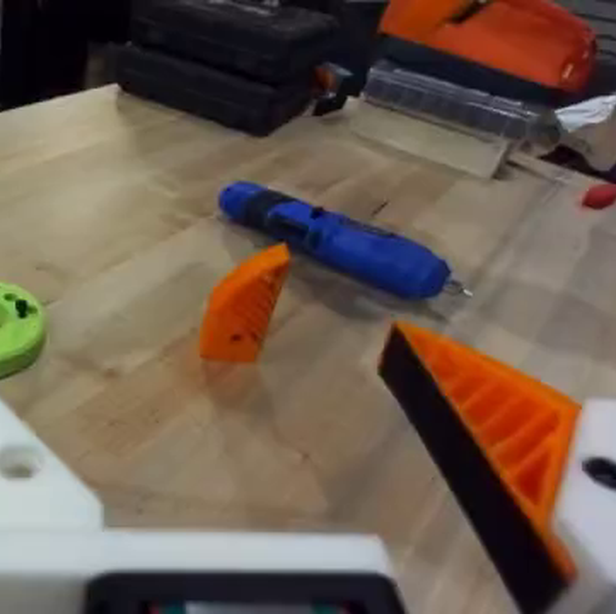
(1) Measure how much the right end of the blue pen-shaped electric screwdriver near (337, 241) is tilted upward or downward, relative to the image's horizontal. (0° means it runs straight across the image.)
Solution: 23 degrees downward
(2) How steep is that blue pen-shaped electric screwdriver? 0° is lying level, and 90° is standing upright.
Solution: 1 degree
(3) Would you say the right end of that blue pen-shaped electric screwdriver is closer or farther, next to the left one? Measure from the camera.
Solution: closer
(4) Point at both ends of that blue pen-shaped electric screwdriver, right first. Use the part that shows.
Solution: (466, 296) and (222, 192)
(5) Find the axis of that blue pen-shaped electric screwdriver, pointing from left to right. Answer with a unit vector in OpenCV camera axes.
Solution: (0.86, 0.45, -0.22)
